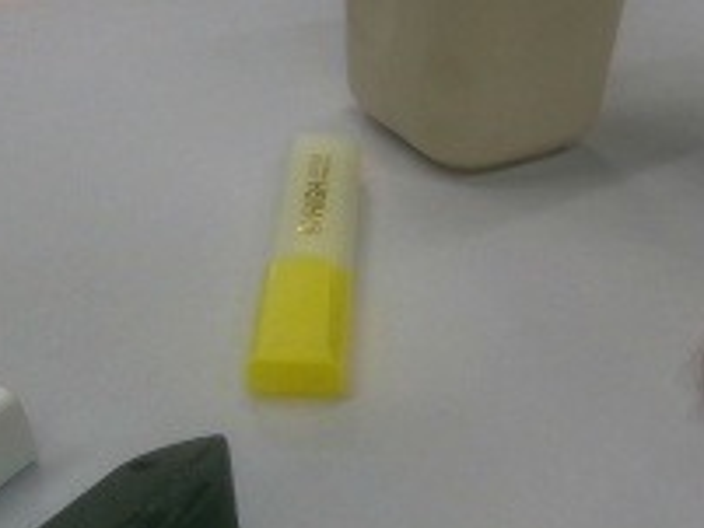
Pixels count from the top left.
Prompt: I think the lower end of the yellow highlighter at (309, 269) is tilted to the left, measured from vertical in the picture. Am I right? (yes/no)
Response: Yes.

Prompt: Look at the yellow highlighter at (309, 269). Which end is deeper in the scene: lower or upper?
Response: The upper end.

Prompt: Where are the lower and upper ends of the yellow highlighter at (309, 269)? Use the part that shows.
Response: (290, 397) and (330, 135)

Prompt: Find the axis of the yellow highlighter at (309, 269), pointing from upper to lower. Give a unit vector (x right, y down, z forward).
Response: (-0.06, 0.57, -0.82)

